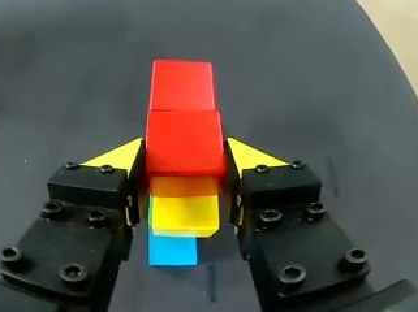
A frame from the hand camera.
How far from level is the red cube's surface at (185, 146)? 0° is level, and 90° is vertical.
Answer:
4 degrees
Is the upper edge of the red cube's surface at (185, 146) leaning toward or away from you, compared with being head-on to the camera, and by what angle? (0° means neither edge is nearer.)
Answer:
away from me by 26 degrees
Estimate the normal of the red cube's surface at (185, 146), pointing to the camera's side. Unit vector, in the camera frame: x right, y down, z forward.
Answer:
[0.06, -0.41, -0.91]
